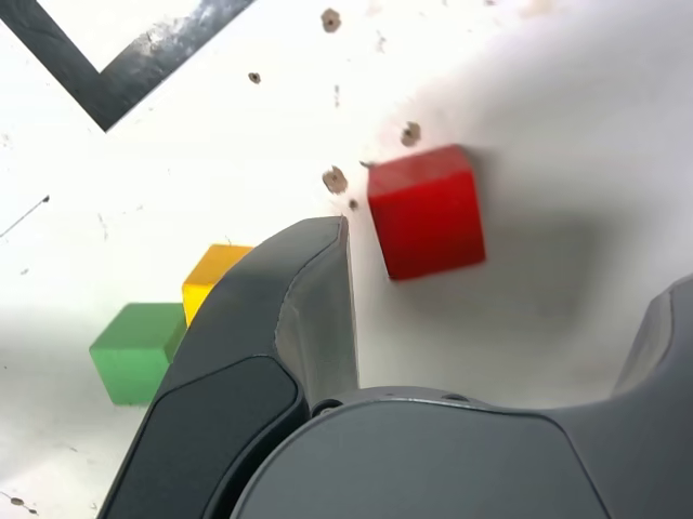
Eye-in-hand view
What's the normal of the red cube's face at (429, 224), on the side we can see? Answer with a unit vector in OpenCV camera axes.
(-0.06, 0.47, -0.88)
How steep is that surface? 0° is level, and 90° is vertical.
1°.
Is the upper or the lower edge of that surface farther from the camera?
Lower.
